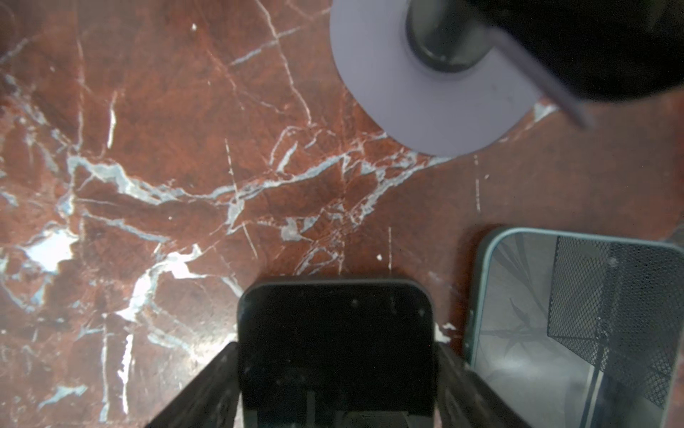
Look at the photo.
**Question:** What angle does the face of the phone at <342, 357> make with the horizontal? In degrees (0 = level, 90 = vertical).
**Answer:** 3 degrees.

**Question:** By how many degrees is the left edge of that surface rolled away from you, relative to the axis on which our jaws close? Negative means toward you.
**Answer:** 1

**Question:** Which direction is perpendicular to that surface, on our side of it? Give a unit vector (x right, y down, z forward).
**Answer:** x=0.01, y=0.00, z=-1.00

